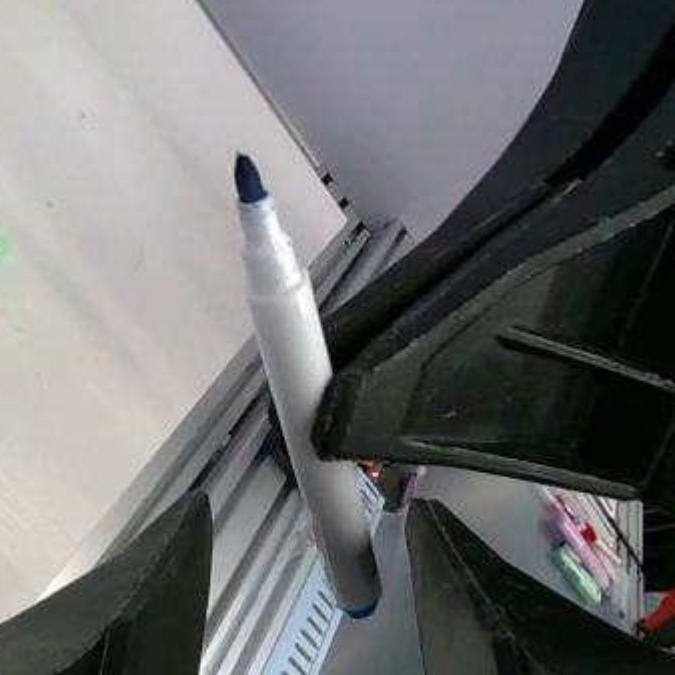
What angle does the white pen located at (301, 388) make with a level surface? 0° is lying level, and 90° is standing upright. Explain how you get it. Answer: Ends: lower (359, 617); upper (242, 154)
Axis, upper to lower (right, down, forward): [0.19, 0.87, 0.45]
Up: [0.76, -0.41, -0.50]
Result: 26°
